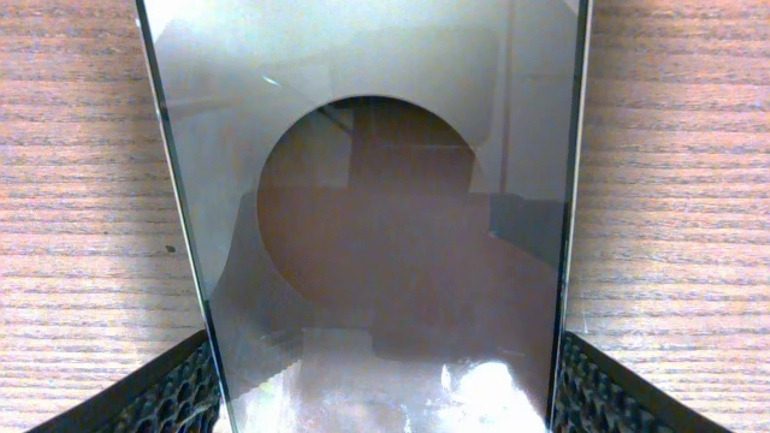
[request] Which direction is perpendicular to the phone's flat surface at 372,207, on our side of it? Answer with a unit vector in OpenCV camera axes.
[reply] [-0.02, 0.31, -0.95]
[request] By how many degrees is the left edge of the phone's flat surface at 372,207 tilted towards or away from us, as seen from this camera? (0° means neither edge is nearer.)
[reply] 3 degrees away from us
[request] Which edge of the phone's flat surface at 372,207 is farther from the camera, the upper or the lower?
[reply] the lower edge
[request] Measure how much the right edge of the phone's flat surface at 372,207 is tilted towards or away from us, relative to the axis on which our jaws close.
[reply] 1 degree towards us
